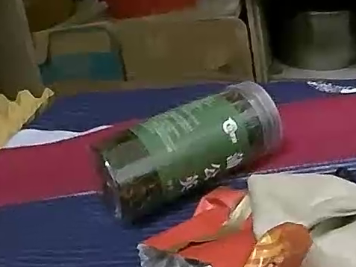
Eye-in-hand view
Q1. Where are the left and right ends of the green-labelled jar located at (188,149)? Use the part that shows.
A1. (102,194) and (276,105)

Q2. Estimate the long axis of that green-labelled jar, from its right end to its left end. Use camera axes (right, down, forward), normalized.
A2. [-0.82, 0.41, -0.39]

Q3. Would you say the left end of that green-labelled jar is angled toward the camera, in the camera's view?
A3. Yes.

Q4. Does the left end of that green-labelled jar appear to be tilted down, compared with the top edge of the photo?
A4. Yes.

